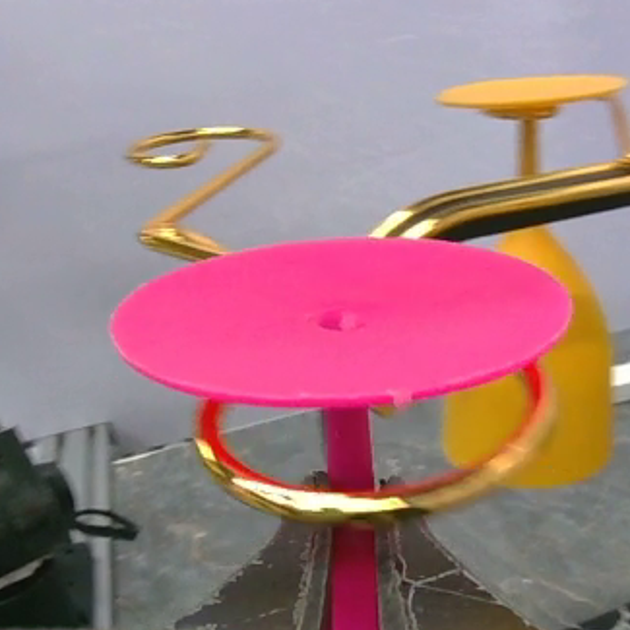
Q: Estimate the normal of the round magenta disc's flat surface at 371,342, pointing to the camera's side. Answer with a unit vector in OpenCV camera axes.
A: (-0.07, -0.93, -0.36)
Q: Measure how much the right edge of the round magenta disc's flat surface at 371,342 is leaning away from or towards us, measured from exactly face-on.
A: Towards us by 5°.
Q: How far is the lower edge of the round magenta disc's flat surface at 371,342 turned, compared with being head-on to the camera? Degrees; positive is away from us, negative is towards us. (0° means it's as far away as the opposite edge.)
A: -67
